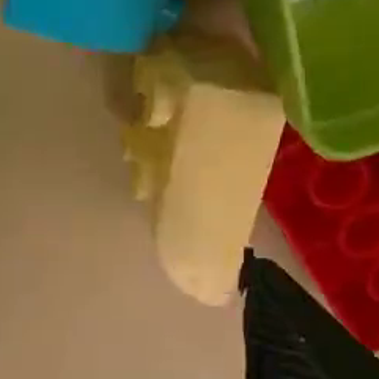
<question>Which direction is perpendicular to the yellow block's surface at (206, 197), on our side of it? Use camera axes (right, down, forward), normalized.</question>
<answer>[0.16, 0.54, -0.83]</answer>
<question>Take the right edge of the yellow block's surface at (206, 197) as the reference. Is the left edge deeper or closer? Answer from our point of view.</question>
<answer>Closer</answer>
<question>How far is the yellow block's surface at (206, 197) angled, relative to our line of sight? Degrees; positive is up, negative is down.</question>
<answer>-34</answer>
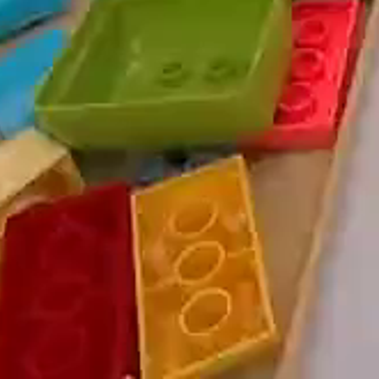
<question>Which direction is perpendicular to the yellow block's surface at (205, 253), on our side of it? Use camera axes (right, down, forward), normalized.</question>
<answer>[-0.23, -0.60, -0.77]</answer>
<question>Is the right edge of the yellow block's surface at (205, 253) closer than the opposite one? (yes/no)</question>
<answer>Yes</answer>
